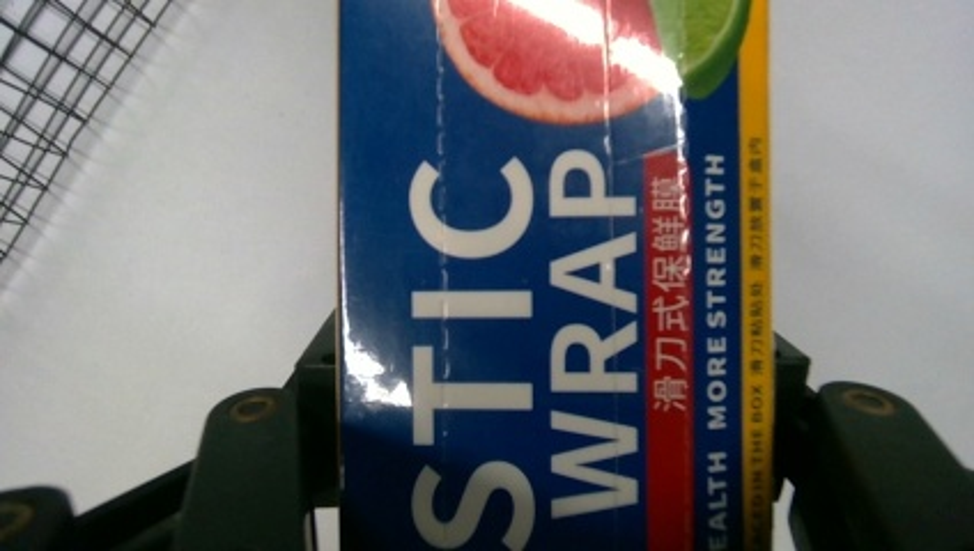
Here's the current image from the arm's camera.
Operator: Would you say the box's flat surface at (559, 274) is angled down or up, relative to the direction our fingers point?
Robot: up
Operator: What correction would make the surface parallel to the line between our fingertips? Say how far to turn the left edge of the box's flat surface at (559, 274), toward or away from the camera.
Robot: turn it toward the camera by 3 deg
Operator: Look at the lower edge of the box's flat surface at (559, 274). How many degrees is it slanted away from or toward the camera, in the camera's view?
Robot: 0 deg
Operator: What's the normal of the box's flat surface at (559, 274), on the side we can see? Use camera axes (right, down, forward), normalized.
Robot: (-0.04, 0.01, -1.00)
